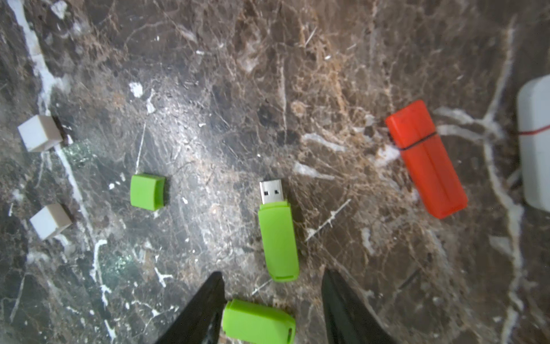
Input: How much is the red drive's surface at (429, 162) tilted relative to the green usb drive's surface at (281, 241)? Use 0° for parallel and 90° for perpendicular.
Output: 3°.
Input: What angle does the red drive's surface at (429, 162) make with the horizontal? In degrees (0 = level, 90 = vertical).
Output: 2°.
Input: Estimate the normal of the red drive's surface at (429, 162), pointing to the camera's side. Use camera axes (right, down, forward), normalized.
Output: x=-0.14, y=0.15, z=-0.98
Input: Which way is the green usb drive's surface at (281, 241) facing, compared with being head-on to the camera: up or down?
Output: Down.
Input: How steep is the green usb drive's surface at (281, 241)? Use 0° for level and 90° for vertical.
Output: 5°.
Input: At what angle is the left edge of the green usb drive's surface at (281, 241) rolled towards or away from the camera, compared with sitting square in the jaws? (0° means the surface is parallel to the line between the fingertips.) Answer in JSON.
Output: {"direction": "away", "degrees": 11}
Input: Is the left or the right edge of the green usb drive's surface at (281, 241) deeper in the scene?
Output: Left.
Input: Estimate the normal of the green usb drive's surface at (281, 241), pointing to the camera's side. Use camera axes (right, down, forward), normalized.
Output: x=-0.19, y=0.14, z=-0.97
